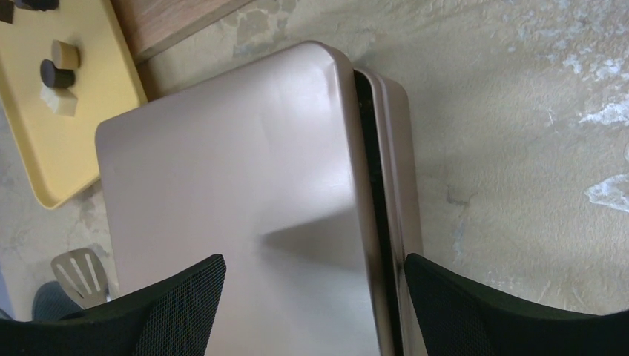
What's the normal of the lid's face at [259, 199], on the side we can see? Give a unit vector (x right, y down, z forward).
[-0.48, 0.13, -0.87]

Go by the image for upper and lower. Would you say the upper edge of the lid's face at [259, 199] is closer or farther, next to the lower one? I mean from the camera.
Closer

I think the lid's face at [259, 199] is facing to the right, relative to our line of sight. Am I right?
No

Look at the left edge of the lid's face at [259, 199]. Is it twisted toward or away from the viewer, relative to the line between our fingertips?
Away

